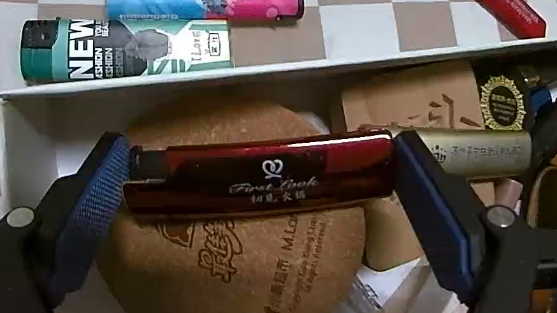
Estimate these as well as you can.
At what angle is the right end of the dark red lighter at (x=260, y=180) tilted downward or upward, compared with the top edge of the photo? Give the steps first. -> Ends: right (x=395, y=162); left (x=123, y=185)
Result: 5° upward
